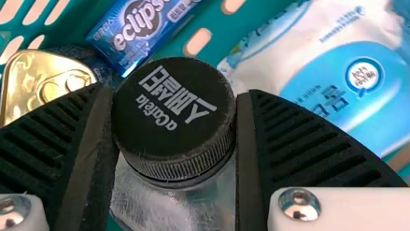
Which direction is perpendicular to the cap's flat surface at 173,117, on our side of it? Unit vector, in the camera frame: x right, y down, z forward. [-0.14, -0.51, -0.85]
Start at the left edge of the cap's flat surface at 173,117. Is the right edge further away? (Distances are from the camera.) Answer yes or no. no
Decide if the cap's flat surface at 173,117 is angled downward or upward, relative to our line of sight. upward
